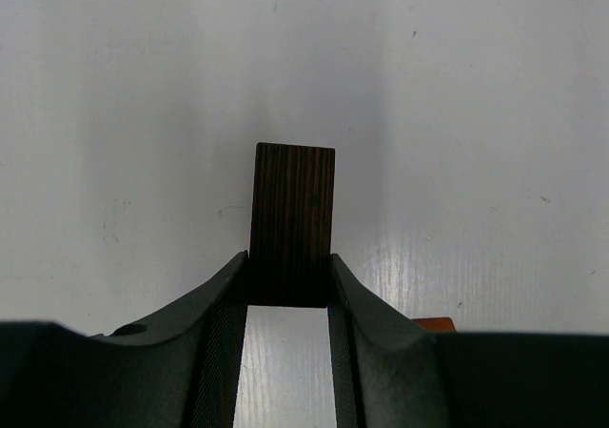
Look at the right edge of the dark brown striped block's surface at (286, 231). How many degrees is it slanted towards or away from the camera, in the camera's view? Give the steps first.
Normal (right, down, forward): x=0.06, y=-0.06, z=-1.00
Result: 1 degree away
